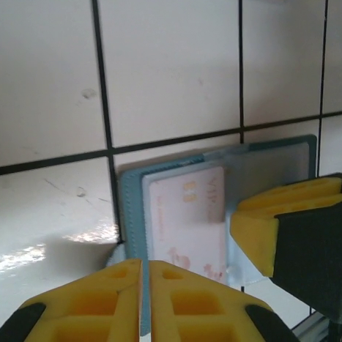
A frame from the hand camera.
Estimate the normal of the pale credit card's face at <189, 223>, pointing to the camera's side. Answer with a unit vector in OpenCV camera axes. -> x=0.59, y=0.15, z=-0.80
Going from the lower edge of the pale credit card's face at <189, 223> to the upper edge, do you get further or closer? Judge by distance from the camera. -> Closer
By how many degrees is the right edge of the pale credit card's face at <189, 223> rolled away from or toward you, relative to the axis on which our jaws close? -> 31 degrees away
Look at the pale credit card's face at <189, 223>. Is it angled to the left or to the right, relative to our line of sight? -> Right
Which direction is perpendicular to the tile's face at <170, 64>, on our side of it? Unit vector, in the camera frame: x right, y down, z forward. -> x=0.59, y=0.16, z=-0.79
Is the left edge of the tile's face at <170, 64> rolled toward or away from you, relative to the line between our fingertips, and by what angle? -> 31 degrees toward
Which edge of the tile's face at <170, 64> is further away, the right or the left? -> Right
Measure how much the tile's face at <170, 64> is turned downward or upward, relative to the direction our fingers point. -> 16 degrees up
